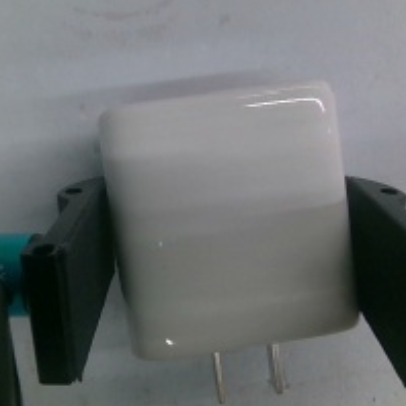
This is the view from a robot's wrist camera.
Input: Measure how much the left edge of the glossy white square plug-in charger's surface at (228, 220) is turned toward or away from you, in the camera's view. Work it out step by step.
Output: Normal (right, down, forward): [0.08, 0.07, -0.99]
Result: toward me by 8°
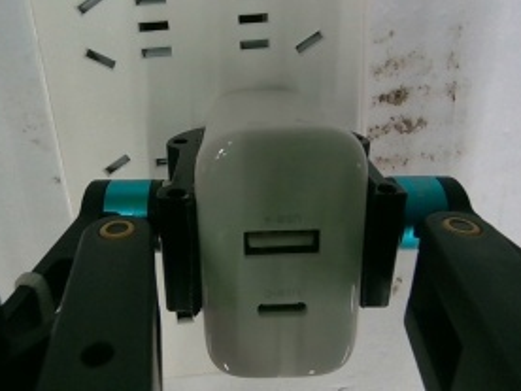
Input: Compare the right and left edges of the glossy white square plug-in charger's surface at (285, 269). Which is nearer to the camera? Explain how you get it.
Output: Normal (right, down, forward): [0.11, 0.36, -0.93]
Result: the left edge
